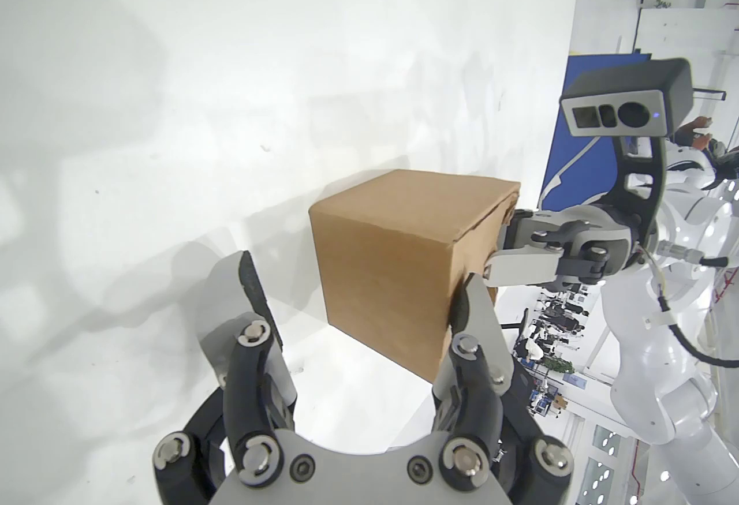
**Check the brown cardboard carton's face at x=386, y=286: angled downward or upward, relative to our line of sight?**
Downward

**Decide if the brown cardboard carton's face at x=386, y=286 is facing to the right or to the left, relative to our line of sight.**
To the left

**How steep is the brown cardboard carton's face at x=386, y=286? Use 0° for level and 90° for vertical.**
87 degrees

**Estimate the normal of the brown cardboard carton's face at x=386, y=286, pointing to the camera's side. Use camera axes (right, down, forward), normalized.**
[-0.62, 0.37, -0.69]

